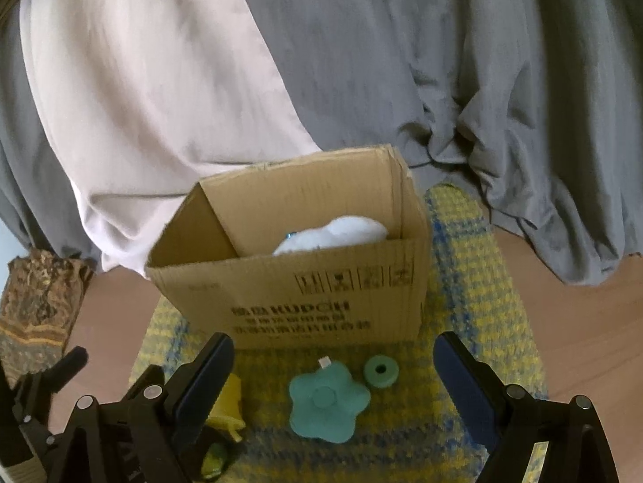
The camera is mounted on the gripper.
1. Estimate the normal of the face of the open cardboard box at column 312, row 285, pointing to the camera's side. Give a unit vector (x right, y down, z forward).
[-0.05, 0.69, -0.72]
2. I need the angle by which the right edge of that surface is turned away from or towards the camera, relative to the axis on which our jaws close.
1 degree towards the camera
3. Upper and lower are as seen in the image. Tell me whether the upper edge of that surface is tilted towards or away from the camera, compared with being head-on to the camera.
towards the camera
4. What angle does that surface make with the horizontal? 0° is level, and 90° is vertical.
88 degrees
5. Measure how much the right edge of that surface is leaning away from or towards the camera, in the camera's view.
7 degrees towards the camera
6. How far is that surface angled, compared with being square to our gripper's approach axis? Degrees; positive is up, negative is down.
-33
